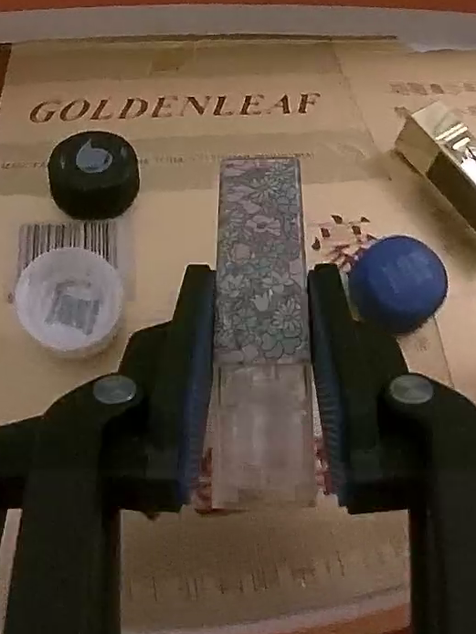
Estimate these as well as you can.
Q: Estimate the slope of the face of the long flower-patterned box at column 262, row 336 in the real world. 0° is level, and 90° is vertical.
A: 6°
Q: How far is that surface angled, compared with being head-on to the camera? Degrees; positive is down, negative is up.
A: -16
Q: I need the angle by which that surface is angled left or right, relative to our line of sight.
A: 4° right
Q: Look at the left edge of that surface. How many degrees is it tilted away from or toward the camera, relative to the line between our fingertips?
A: 3° toward
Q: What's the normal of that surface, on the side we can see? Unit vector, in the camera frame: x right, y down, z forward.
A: (0.03, -0.31, -0.95)
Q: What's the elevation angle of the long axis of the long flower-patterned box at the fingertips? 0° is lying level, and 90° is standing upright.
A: 5°
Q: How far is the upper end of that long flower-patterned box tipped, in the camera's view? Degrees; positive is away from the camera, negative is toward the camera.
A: 18
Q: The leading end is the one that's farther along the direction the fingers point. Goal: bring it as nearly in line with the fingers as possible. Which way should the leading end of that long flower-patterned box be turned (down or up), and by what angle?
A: turn it 38° down
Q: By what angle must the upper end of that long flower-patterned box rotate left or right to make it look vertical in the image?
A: turn it 1° left
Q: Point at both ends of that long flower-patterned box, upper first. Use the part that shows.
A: column 263, row 156 and column 259, row 510
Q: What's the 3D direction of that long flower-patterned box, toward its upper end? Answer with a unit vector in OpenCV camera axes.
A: (0.03, -0.95, 0.30)
